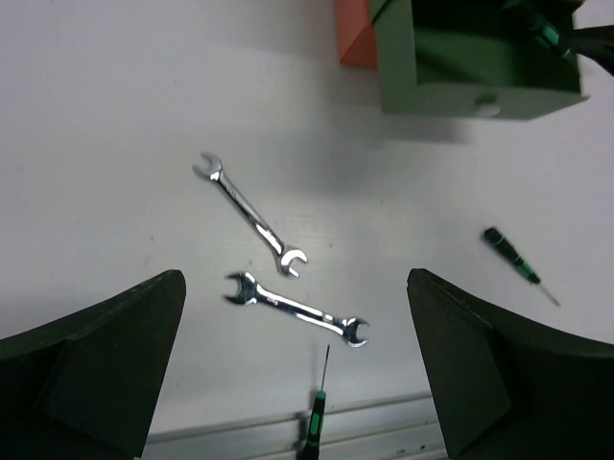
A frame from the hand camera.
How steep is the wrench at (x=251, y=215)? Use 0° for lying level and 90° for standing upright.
1 degree
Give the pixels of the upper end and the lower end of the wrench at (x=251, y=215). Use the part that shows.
(x=199, y=154) and (x=301, y=274)
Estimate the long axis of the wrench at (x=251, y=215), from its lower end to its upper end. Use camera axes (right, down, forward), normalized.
(-0.64, -0.76, -0.08)
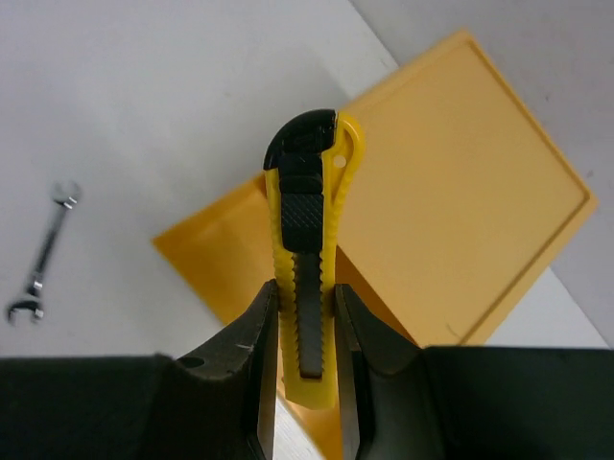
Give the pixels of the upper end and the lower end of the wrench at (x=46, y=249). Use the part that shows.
(x=71, y=181) and (x=19, y=323)
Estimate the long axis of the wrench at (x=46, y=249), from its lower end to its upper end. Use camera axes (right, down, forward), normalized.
(0.19, -0.95, 0.25)
